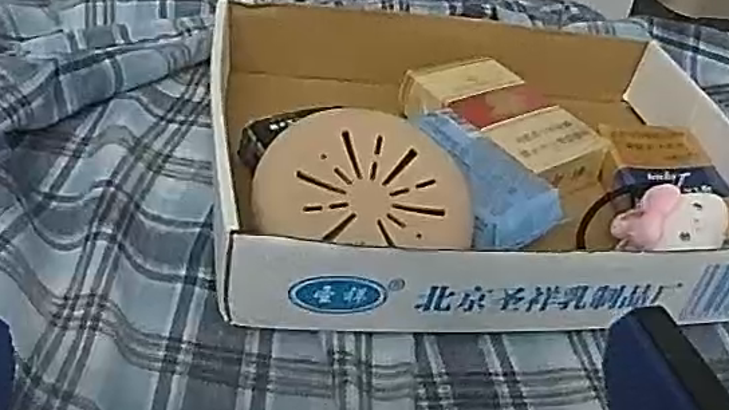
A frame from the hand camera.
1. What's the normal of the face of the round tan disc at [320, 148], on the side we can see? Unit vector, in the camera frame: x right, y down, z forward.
[0.31, -0.43, -0.85]
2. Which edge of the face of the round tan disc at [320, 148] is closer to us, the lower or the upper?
Lower.
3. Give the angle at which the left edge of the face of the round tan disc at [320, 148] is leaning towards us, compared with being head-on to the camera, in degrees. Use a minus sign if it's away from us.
18
